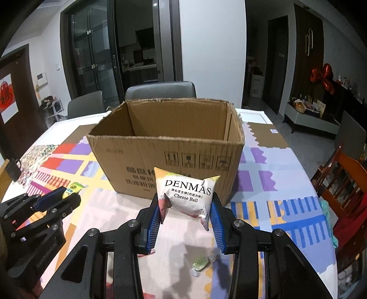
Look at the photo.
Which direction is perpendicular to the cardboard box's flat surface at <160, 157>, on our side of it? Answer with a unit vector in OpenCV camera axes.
[-0.18, 0.63, -0.76]
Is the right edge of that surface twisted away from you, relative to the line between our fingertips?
no
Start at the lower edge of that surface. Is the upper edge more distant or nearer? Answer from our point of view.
nearer
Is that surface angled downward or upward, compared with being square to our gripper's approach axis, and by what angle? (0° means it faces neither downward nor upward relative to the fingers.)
28° down
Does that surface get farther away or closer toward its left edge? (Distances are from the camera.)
farther away
